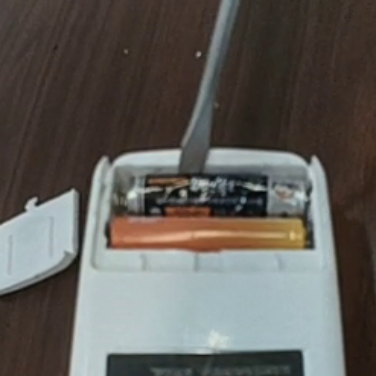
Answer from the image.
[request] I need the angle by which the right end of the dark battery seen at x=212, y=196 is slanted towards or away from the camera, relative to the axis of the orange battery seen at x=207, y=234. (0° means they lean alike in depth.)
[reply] 3° towards
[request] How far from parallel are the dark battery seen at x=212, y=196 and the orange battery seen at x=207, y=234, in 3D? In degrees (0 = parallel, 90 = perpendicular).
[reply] 3°
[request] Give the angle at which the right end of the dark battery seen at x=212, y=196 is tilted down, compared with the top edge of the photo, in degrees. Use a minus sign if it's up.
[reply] 1
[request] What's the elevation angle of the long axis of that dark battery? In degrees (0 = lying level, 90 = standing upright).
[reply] 27°
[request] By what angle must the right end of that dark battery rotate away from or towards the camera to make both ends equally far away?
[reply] Turn it 1° away from the camera
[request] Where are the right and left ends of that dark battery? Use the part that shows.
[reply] x=308, y=198 and x=116, y=195
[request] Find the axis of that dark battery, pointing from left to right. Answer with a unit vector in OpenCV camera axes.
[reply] (1.00, 0.01, -0.06)
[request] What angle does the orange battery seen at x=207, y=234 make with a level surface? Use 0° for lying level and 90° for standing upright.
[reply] 29°
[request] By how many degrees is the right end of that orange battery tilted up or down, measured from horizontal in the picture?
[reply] 1° down
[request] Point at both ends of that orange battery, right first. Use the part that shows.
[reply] x=305, y=235 and x=110, y=233
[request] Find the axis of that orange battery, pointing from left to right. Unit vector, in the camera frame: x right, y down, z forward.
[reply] (1.00, 0.01, -0.01)
